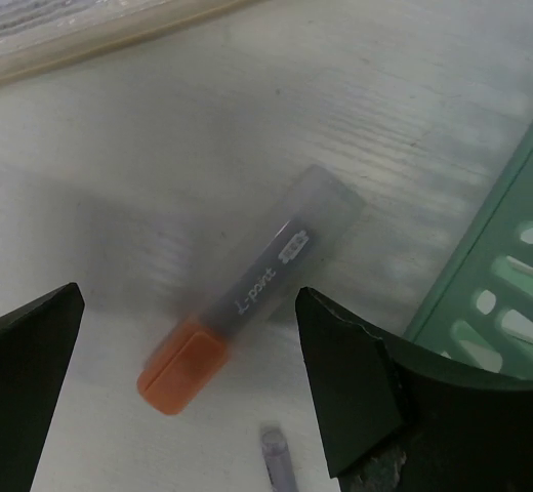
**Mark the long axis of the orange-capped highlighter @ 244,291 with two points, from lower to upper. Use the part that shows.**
148,403 and 340,181

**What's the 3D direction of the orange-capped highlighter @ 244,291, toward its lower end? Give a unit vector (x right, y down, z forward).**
(-0.64, 0.76, 0.06)

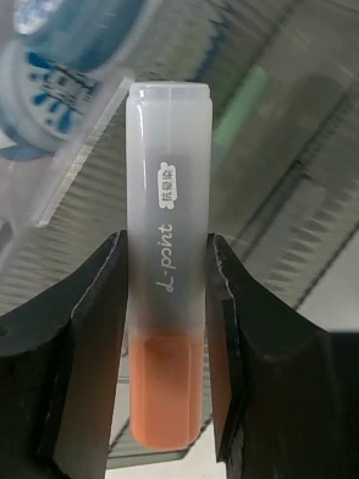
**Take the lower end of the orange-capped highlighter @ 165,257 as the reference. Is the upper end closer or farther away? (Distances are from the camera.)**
Closer

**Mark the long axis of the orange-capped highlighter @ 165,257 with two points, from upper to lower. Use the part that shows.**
165,82 and 166,449

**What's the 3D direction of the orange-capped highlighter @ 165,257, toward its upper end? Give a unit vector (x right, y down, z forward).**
(0.00, -0.96, -0.28)

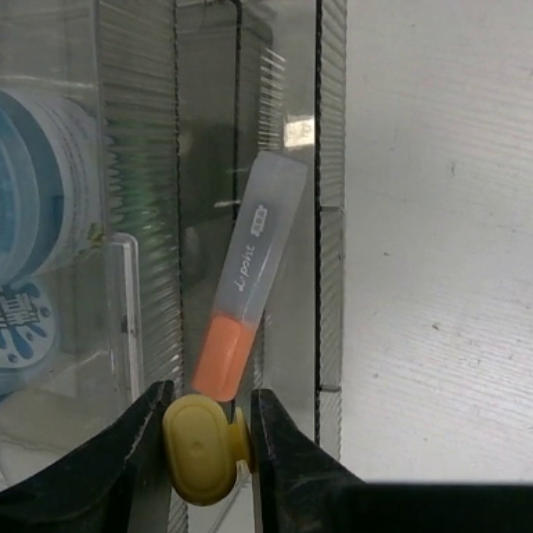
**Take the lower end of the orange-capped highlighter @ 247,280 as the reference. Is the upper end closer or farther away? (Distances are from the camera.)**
Closer

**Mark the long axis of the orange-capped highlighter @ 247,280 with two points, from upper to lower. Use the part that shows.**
285,157 and 211,399

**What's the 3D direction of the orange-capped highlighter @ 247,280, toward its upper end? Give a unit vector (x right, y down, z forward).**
(0.29, -0.93, -0.22)

